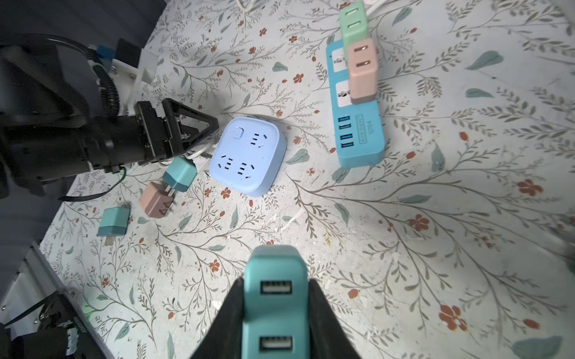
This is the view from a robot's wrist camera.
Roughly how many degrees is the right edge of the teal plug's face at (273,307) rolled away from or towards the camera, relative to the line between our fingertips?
0°
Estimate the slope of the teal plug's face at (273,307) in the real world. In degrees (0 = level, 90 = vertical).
24°
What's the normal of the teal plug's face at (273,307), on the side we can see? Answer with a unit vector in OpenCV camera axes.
[0.06, -0.21, -0.98]
